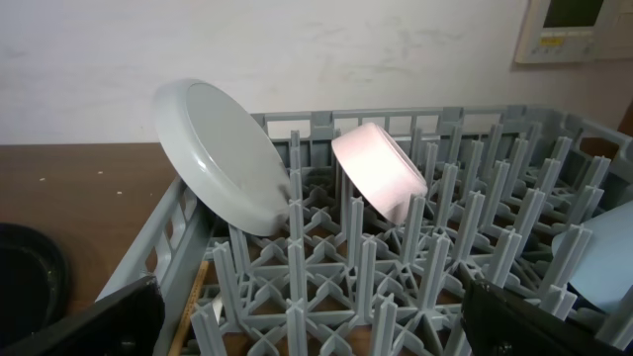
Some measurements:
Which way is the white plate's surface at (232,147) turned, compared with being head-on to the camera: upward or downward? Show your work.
Normal (right, down, forward): [0.83, -0.50, -0.26]
Result: upward
